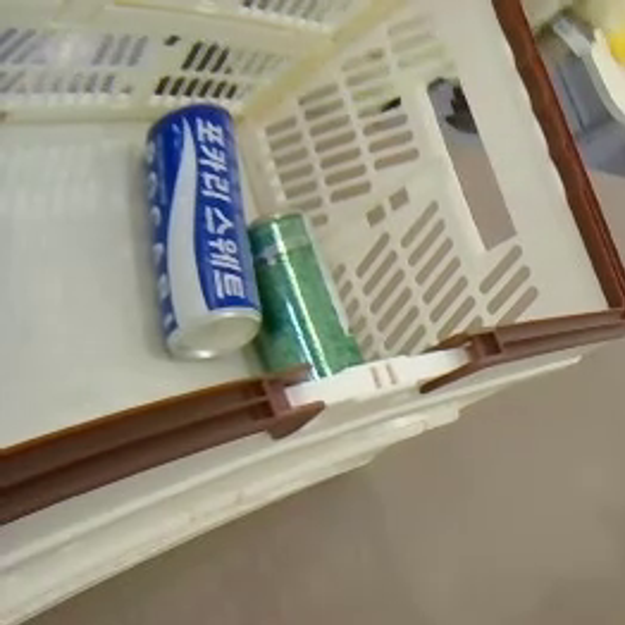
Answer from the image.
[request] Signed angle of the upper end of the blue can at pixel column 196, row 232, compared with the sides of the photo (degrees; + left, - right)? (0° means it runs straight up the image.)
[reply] 6
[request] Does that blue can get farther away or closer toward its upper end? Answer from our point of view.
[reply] Farther away
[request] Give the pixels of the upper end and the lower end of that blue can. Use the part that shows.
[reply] column 188, row 105 and column 213, row 358
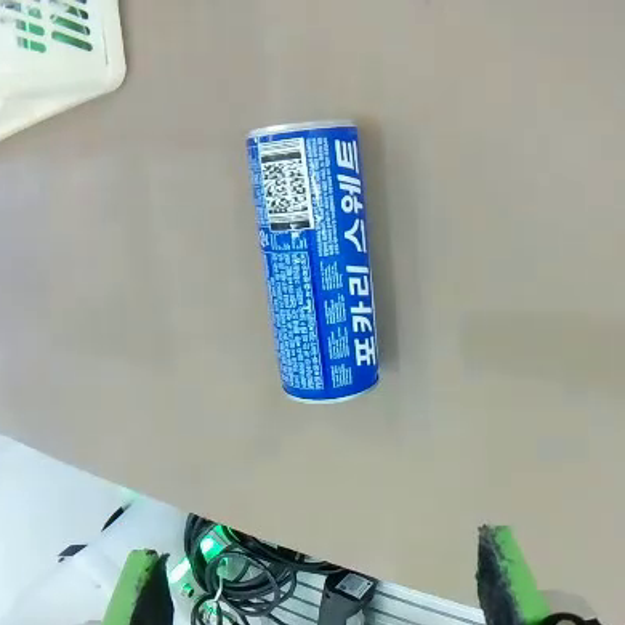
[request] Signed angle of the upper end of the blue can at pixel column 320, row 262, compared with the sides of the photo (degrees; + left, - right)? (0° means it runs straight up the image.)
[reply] 6
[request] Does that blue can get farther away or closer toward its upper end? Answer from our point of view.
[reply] Closer
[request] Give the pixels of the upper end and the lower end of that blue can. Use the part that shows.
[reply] column 305, row 122 and column 335, row 401
